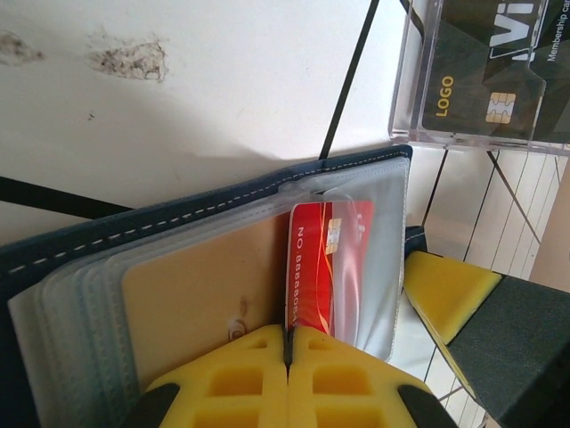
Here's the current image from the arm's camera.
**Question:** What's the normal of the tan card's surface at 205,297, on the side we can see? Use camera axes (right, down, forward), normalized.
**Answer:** (0.73, 0.07, -0.68)

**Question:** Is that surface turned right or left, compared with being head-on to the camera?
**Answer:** right

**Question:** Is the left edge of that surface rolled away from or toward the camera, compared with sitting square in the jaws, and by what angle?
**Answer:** toward the camera by 47 degrees

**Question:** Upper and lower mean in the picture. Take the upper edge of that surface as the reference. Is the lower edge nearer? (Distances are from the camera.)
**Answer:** nope

